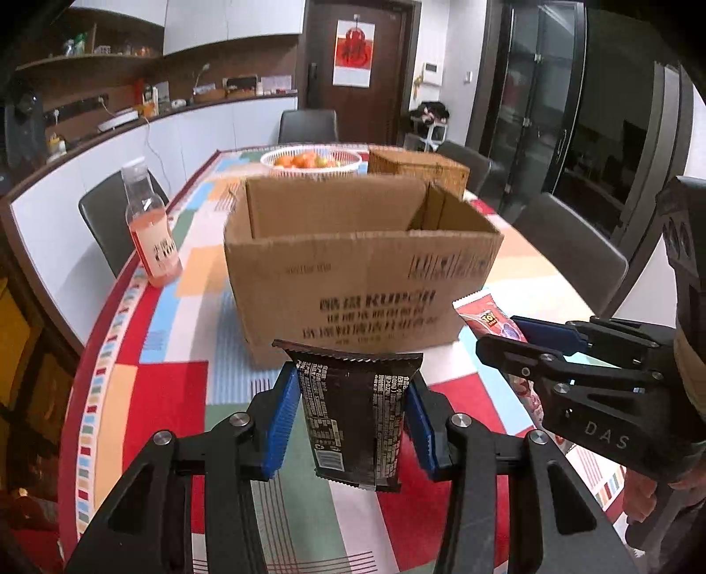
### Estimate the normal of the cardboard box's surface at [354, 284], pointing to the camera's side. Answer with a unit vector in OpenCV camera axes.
x=0.21, y=0.65, z=-0.73

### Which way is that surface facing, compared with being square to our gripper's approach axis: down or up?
Down.

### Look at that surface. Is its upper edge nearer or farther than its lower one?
Nearer.

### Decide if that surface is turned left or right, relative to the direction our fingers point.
Right.

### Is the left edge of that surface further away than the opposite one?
No.

